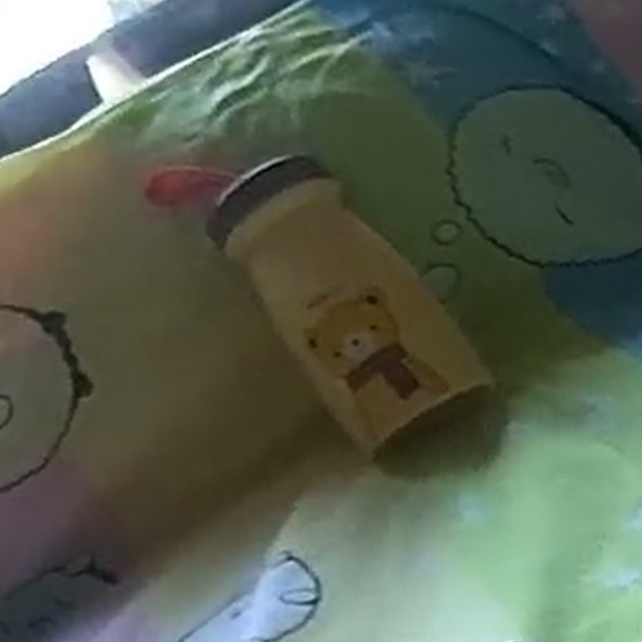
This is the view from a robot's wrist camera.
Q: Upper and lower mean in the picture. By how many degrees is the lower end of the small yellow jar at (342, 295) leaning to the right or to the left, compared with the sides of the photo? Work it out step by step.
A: Ends: lower (434, 421); upper (245, 174)
Result: 38° right
